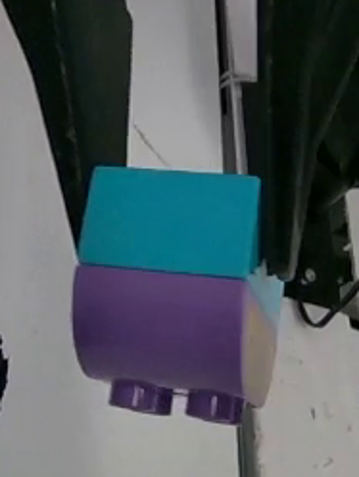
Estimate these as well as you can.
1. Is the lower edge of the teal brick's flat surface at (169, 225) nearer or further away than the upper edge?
nearer
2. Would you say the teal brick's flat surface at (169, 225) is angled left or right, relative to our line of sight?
left
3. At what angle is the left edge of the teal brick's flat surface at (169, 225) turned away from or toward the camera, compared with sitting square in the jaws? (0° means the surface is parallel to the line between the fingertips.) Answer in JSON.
{"direction": "away", "degrees": 8}
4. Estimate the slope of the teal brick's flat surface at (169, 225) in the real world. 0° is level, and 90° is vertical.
44 deg
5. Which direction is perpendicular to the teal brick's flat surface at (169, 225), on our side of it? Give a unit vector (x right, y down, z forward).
(-0.19, -0.24, -0.95)
